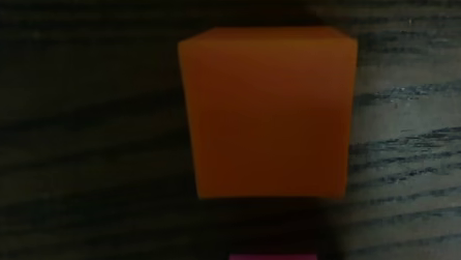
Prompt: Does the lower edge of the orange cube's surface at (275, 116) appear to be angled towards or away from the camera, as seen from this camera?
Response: away from the camera

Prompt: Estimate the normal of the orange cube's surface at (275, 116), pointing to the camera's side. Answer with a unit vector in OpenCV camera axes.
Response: (-0.13, 0.32, -0.94)

